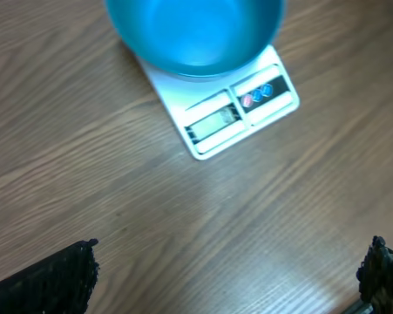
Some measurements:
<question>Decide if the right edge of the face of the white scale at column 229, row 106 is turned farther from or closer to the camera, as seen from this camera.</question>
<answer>Farther.</answer>
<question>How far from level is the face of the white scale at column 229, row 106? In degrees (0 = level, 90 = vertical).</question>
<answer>6°.</answer>
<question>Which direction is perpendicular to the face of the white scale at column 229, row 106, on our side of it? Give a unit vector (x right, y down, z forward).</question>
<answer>x=0.08, y=0.02, z=-1.00</answer>
